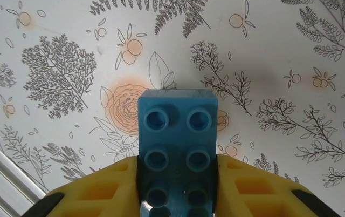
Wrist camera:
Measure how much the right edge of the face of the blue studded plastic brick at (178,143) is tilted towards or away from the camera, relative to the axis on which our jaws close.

1 deg towards

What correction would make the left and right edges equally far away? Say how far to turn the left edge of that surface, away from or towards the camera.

0 deg

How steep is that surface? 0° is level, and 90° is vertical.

11 deg

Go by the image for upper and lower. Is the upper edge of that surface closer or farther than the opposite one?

closer

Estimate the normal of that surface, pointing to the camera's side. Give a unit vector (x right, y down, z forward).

(-0.03, 0.17, -0.98)

